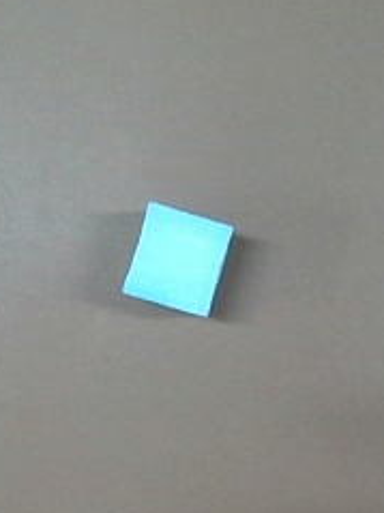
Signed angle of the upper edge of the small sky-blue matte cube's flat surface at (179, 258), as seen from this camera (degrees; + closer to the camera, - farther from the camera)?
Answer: -3
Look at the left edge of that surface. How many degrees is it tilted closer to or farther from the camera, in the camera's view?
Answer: 2 deg farther from the camera.
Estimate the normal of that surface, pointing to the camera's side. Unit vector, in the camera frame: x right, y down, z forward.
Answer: [-0.03, -0.06, -1.00]
